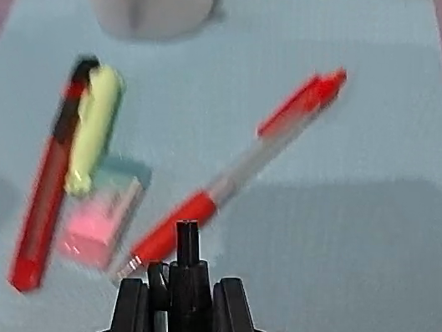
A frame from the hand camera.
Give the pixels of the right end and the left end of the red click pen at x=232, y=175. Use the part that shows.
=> x=344, y=70 and x=119, y=279
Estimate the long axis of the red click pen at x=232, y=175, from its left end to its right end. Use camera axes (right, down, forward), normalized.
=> [0.68, -0.62, 0.38]
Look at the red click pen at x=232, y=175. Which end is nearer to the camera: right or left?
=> the left end
